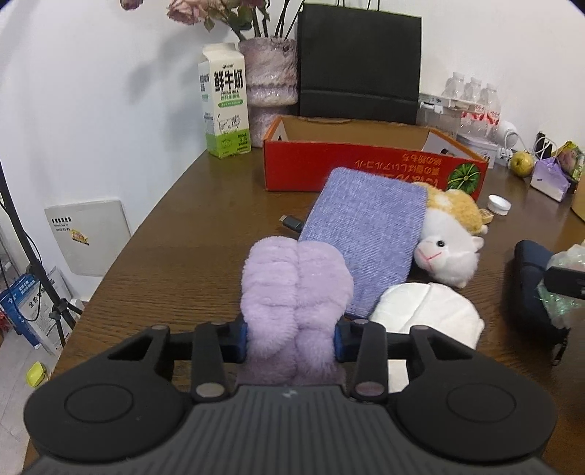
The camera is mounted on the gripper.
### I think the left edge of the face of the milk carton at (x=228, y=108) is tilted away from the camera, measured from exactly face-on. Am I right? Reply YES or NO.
NO

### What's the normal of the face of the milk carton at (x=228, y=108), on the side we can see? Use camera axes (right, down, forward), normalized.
[0.59, 0.44, -0.68]

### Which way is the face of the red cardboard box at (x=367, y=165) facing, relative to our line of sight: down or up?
down

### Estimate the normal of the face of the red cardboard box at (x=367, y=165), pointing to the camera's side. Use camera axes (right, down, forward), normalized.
[-0.05, 0.58, -0.81]

